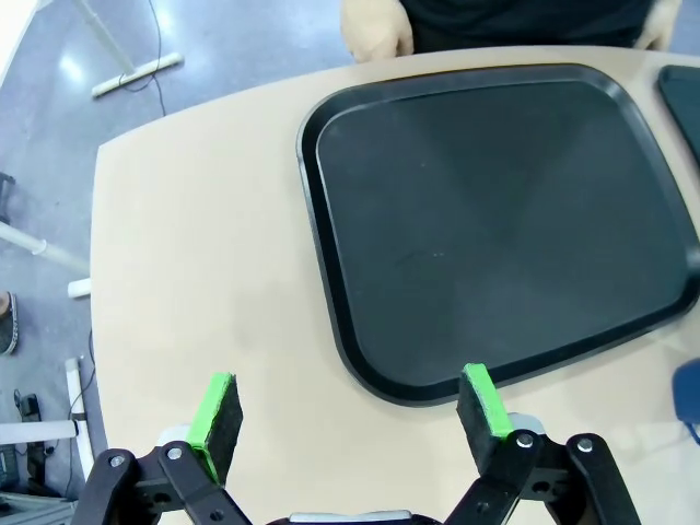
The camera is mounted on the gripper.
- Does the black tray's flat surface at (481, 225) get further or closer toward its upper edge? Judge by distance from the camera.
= further
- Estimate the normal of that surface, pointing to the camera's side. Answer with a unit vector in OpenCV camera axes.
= (-0.07, -0.27, -0.96)
